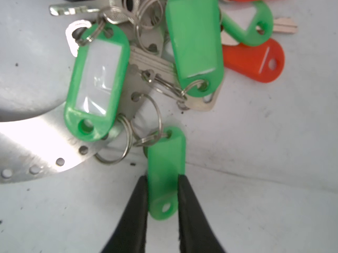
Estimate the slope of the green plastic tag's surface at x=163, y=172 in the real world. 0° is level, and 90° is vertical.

5°

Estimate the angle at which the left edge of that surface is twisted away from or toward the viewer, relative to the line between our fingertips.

11° toward

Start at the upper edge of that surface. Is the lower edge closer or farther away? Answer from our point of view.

farther away

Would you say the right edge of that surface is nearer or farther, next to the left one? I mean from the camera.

farther

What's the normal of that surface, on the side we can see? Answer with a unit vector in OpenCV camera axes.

(0.23, 0.30, -0.92)

